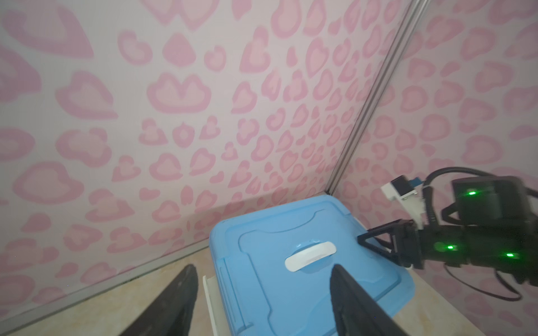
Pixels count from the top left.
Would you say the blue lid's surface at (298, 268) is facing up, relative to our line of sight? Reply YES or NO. YES
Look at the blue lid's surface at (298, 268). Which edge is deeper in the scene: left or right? right
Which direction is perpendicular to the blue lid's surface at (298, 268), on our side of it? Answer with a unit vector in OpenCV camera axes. (0.21, -0.81, -0.55)
